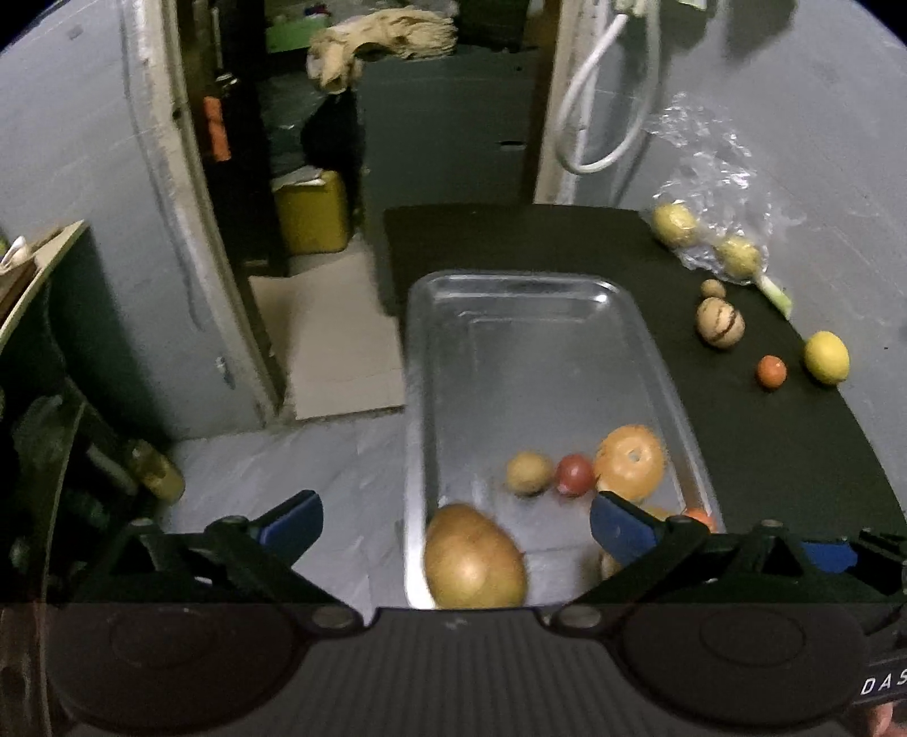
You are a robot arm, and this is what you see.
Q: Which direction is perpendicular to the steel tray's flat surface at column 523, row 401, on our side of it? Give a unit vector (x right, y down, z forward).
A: [0.04, -0.66, -0.75]
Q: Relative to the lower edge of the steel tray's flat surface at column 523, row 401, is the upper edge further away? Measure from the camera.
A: yes
